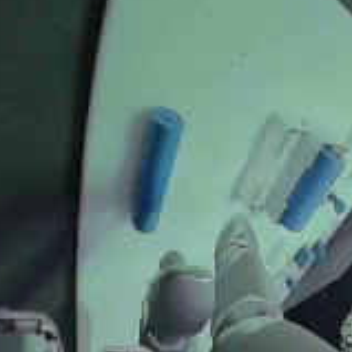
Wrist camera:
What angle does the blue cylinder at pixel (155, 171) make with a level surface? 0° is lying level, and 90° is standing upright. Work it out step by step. Ends: upper (171, 110); lower (142, 231)
Axis, lower to upper (right, down, forward): [0.28, -0.80, -0.54]
Up: [0.51, 0.60, -0.62]
Result: 1°
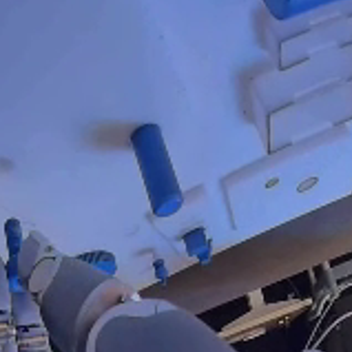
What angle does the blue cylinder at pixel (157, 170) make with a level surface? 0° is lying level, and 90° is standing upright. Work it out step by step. Ends: upper (142, 126); lower (170, 214)
Axis, lower to upper (right, down, forward): [-0.32, -0.80, 0.51]
Up: [0.33, 0.82, -0.47]
Result: 88°
